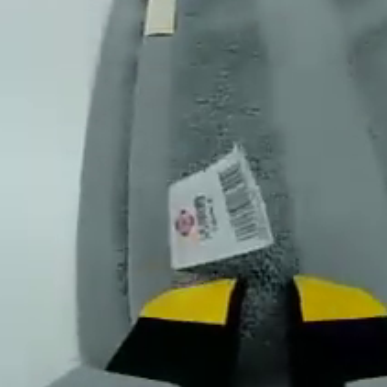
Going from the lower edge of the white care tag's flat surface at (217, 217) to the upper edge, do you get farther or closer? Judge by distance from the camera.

farther

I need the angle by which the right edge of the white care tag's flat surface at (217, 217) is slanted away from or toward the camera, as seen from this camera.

toward by 23°

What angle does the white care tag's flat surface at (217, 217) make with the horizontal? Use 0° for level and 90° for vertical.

22°

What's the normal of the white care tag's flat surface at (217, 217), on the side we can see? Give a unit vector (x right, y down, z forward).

x=-0.42, y=-0.36, z=-0.83

